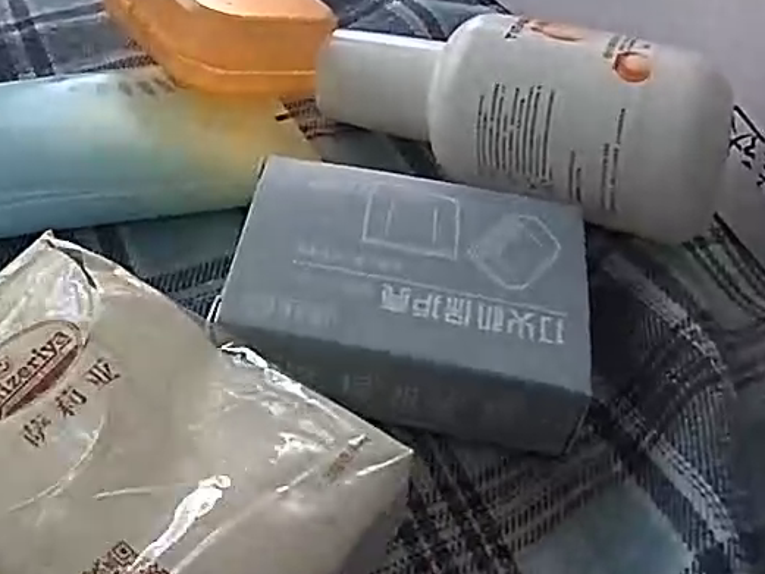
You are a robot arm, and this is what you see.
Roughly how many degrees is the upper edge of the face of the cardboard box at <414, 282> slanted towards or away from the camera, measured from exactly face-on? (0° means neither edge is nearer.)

43° away from the camera

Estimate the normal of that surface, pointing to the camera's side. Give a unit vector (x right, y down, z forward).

(0.14, -0.67, -0.73)

